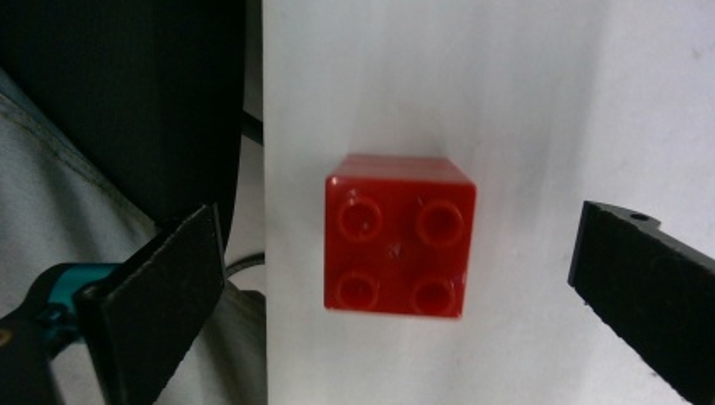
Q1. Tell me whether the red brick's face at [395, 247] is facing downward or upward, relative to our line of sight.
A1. Downward.

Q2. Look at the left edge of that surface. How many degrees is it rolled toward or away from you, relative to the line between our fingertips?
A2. Away from me by 4°.

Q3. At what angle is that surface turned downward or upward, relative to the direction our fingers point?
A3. Upward by 6°.

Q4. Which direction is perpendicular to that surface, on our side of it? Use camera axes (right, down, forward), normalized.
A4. [-0.06, 0.21, -0.98]

